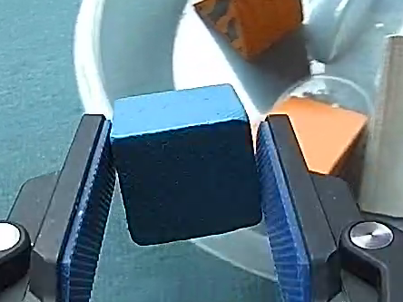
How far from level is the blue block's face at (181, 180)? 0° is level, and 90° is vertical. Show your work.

Normal (right, down, forward): [0.14, 0.48, -0.87]
Up: [-0.19, -0.47, -0.86]
Result: 60 degrees

